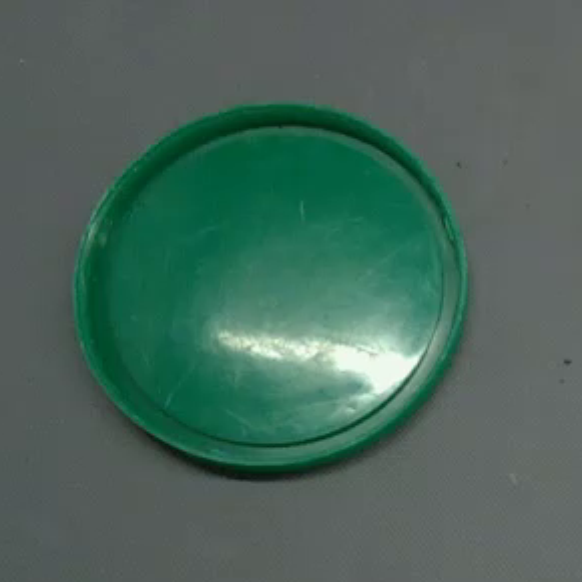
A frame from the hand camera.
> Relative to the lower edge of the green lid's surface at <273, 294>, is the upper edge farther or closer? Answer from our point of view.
Farther.
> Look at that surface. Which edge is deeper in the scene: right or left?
The left edge.
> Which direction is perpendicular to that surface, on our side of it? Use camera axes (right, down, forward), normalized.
[-0.23, -0.41, -0.88]
